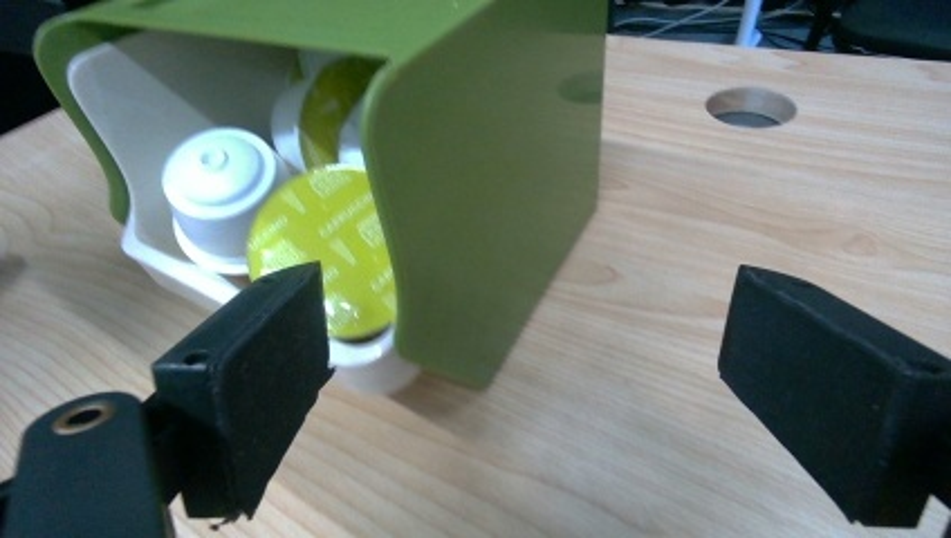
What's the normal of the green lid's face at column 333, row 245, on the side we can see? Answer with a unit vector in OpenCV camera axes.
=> x=0.13, y=-0.30, z=-0.94
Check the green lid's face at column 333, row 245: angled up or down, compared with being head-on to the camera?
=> up
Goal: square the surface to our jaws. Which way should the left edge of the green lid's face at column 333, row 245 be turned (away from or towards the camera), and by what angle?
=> turn it away from the camera by 7°
